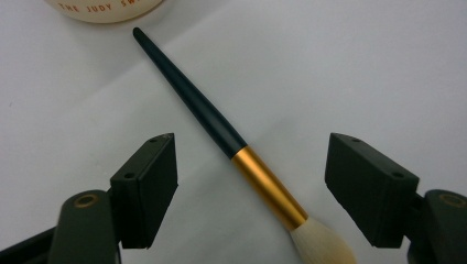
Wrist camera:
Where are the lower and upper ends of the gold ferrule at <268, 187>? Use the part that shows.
<300, 225> and <238, 152>
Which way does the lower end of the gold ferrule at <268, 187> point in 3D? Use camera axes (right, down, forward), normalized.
[0.64, 0.74, -0.20]
